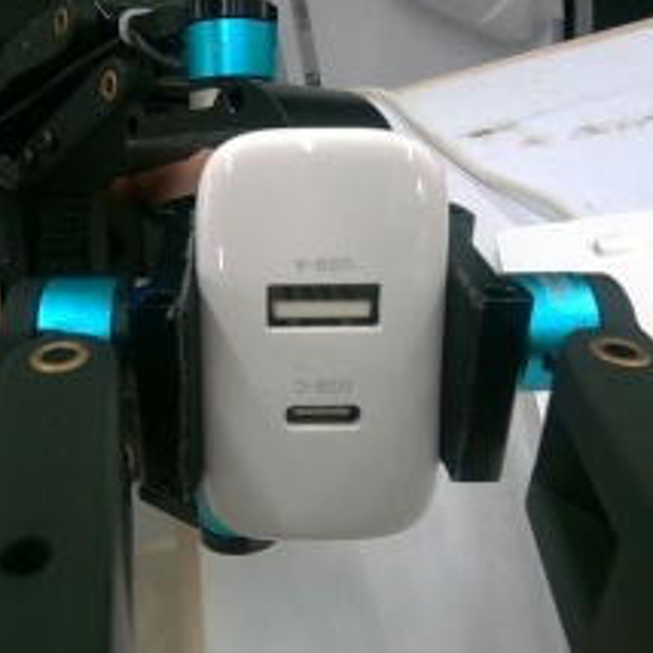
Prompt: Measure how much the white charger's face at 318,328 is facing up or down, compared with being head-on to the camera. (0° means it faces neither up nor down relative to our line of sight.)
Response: Down by 7 degrees.

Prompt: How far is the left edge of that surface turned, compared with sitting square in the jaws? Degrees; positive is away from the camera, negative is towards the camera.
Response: 0

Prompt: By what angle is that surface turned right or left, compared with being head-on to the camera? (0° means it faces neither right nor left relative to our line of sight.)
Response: Right by 7 degrees.

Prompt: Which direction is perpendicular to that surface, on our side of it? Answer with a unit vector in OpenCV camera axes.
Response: (0.12, 0.11, -0.99)

